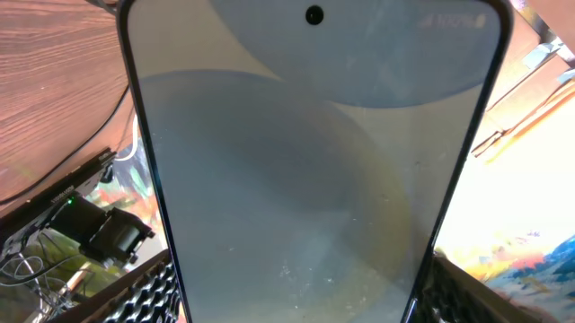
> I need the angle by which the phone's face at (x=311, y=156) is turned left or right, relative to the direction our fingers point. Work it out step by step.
Normal (right, down, forward): [-0.05, 0.44, -0.90]
Fingers: [0.01, -0.44, 0.90]
Result: 2° left
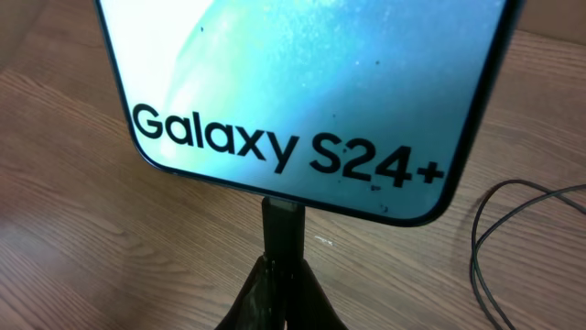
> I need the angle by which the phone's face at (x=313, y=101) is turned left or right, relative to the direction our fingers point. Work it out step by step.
Normal (right, down, forward): [-0.27, 0.43, -0.86]
Fingers: [0.00, -0.42, 0.91]
Result: 16° left
